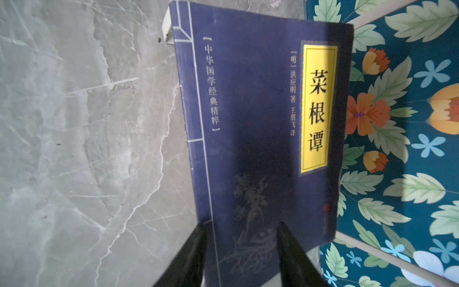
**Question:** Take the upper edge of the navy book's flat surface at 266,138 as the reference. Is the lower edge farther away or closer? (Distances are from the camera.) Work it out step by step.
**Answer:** Normal (right, down, forward): (0.37, 0.18, -0.91)
Result: Farther away.

